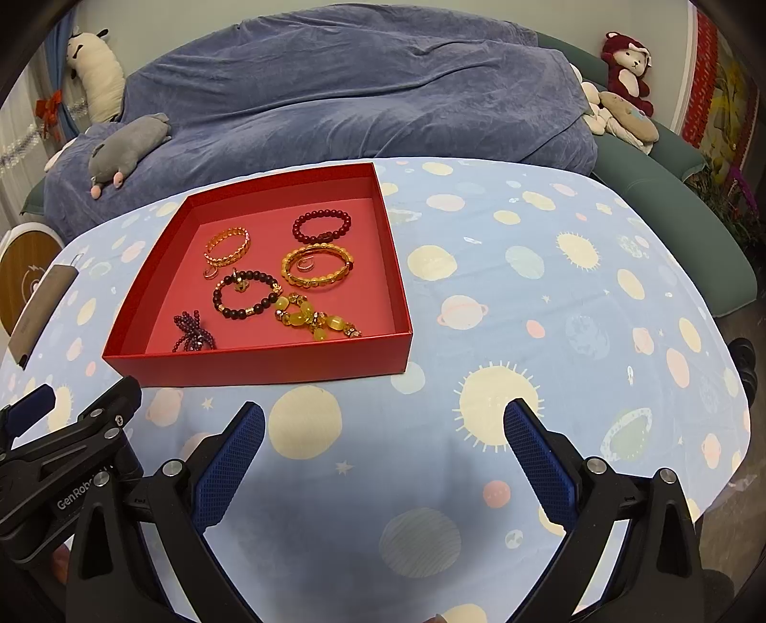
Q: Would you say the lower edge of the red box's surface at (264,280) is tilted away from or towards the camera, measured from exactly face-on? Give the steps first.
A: Normal (right, down, forward): x=0.00, y=-0.62, z=-0.79
Result: Towards the camera.
